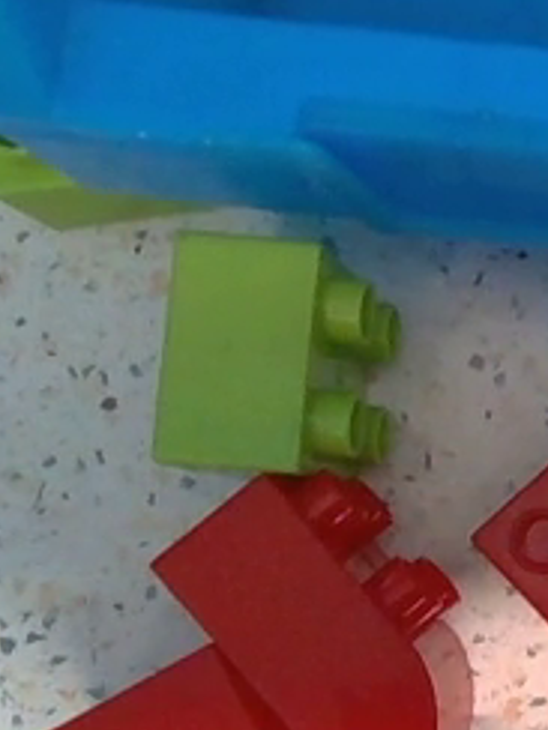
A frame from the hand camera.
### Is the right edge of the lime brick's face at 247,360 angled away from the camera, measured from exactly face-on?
Nope.

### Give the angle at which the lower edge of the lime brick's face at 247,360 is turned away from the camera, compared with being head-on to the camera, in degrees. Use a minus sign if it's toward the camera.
-10

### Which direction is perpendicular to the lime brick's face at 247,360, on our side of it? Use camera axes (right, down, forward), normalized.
x=-0.30, y=-0.15, z=-0.94

